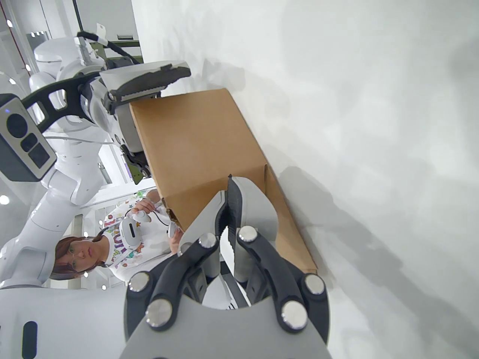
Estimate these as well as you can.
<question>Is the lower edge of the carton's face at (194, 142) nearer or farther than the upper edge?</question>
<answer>Nearer</answer>
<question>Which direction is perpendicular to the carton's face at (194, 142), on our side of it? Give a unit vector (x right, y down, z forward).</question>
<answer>x=0.22, y=-0.37, z=-0.90</answer>
